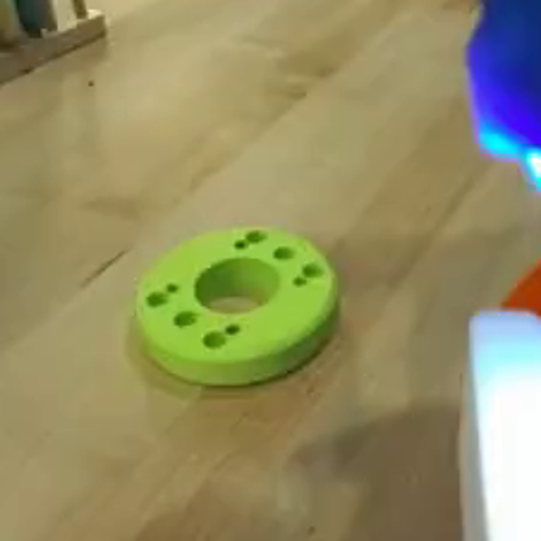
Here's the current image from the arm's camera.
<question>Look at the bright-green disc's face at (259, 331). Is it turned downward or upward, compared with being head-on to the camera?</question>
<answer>Upward</answer>
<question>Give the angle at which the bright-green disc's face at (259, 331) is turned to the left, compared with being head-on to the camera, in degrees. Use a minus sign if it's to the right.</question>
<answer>8</answer>
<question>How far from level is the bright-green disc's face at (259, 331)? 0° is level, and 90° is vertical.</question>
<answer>1°</answer>
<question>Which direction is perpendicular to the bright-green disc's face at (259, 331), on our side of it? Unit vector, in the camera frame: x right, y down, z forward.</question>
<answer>(-0.08, -0.75, -0.66)</answer>
